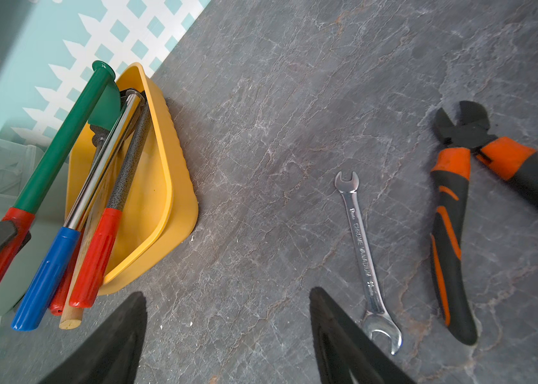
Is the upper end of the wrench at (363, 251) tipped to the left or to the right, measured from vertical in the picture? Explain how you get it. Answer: Ends: upper (343, 170); lower (387, 354)
Result: to the left
